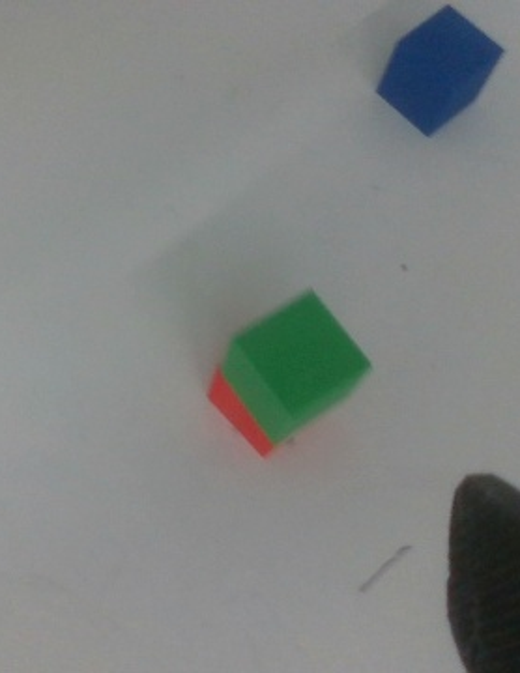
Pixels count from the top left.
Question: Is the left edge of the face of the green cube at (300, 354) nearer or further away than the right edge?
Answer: nearer

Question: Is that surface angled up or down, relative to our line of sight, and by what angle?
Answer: up by 17 degrees

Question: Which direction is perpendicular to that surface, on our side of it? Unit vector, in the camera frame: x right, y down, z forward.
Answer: x=0.10, y=-0.31, z=-0.94

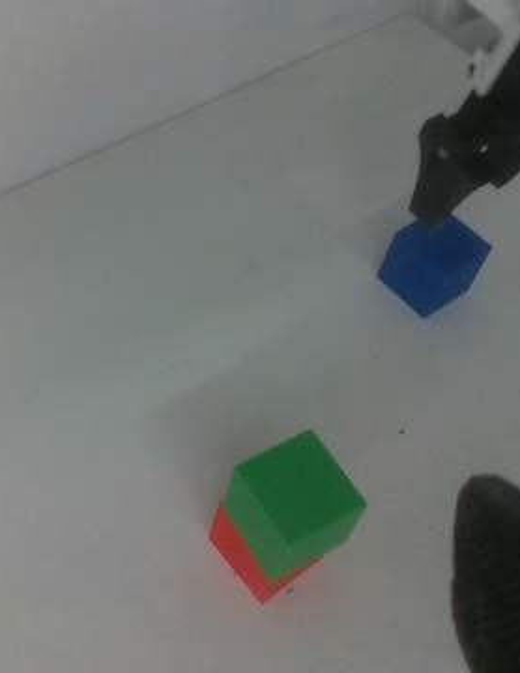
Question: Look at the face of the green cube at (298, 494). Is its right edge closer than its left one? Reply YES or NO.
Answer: NO

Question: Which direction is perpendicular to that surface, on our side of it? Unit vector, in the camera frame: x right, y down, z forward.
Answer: x=0.11, y=-0.52, z=-0.85

